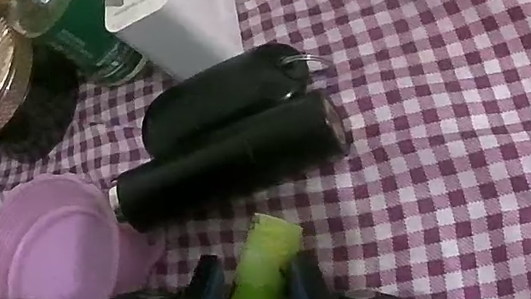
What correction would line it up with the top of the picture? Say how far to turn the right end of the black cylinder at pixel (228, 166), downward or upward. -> turn it 24° down
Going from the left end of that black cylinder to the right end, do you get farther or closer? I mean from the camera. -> closer
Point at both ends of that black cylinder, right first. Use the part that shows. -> (340, 116) and (117, 215)
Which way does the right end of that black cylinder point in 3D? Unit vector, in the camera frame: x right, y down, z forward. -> [0.88, -0.39, -0.28]
